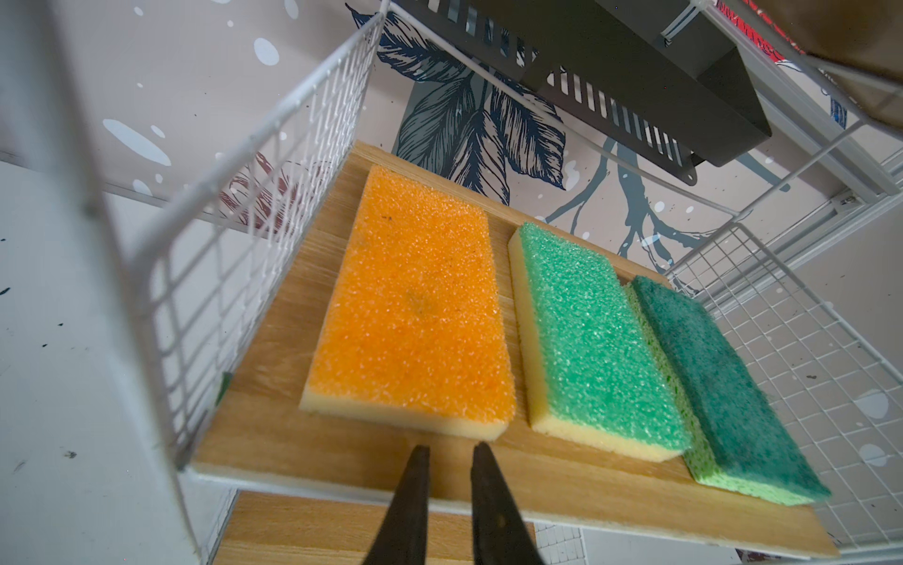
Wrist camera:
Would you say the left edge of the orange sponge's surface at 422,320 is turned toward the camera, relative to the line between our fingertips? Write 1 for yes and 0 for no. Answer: 1
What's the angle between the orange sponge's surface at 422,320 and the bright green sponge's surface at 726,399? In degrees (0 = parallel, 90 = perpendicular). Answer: 2°
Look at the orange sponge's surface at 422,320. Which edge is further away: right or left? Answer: the right edge
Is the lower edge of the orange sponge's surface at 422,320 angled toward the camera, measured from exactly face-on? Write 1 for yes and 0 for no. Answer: 1
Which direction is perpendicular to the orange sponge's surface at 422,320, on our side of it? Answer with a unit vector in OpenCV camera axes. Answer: x=0.39, y=-0.61, z=-0.69
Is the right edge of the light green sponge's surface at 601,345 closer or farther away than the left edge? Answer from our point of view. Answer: farther away
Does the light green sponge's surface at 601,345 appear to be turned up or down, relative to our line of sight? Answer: up
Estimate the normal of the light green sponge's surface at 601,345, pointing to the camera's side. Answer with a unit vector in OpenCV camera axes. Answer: x=0.41, y=-0.63, z=-0.66
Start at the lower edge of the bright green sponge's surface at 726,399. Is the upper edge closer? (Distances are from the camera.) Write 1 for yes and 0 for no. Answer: 0
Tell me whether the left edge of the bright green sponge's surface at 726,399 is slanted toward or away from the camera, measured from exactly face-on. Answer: toward the camera
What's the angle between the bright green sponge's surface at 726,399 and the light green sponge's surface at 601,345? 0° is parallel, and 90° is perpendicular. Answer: 1°
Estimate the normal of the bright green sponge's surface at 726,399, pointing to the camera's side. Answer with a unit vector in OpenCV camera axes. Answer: x=0.40, y=-0.63, z=-0.67
